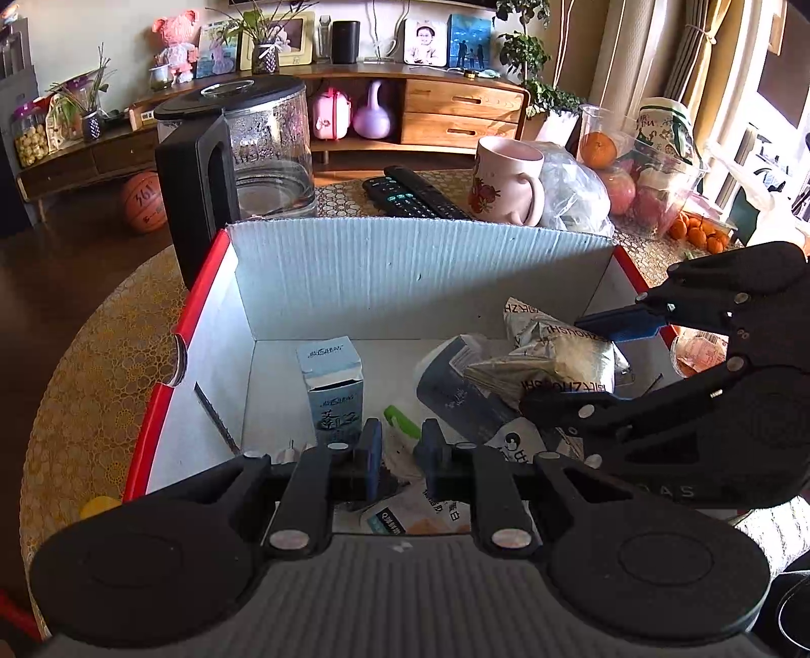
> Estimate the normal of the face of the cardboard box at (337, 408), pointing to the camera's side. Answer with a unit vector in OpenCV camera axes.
x=0.33, y=0.71, z=-0.62
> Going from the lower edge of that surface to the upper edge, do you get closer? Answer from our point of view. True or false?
True.
